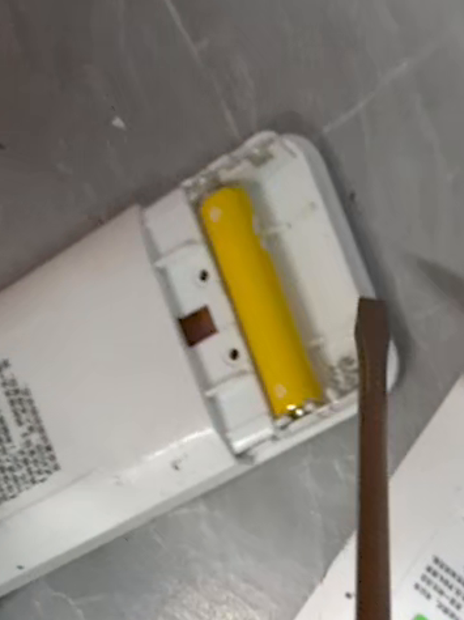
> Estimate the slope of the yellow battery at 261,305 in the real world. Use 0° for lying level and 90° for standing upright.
3°.
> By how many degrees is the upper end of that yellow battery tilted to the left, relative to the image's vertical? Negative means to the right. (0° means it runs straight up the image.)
21
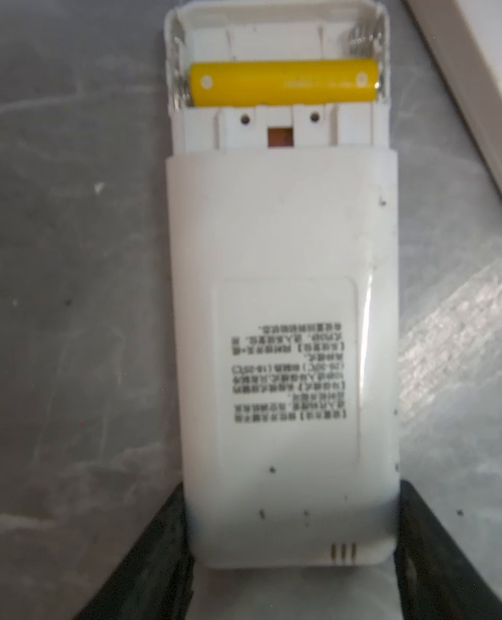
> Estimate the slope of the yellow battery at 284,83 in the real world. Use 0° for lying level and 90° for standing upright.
3°.
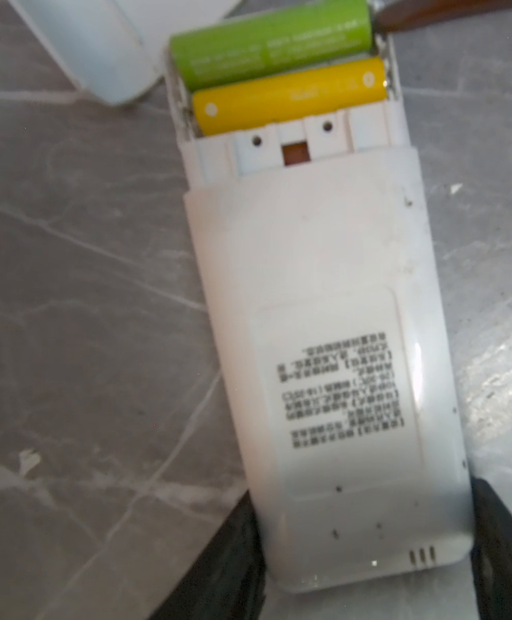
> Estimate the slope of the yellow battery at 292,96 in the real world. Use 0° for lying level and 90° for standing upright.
2°.
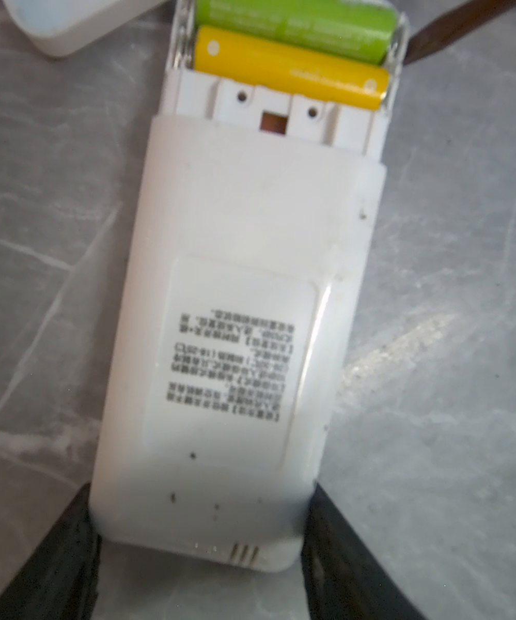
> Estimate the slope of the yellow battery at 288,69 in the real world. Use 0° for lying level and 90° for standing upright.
2°.
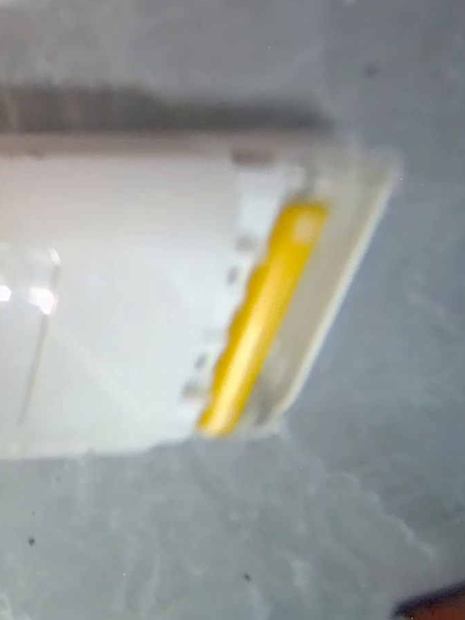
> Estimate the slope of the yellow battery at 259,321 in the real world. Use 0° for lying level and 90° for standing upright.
1°.
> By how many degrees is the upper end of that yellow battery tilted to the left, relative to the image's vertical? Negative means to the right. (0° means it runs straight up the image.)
-22
